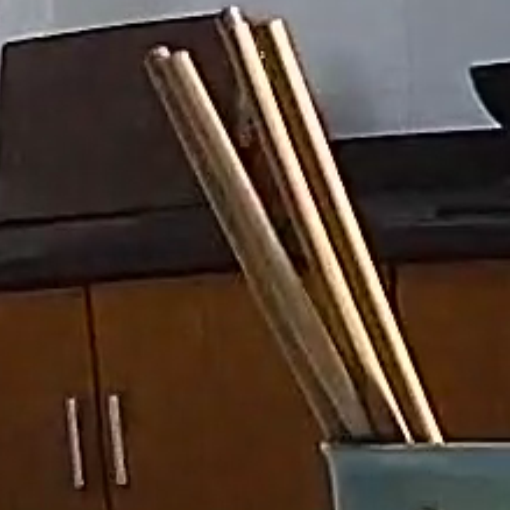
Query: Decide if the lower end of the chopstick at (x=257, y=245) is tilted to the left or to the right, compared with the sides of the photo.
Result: Right.
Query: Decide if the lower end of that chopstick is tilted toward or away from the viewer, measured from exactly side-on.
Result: Away.
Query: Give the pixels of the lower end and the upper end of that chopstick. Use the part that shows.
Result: (x=358, y=444) and (x=161, y=45)
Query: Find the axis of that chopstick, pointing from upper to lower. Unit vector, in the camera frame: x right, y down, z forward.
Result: (0.43, 0.82, 0.37)
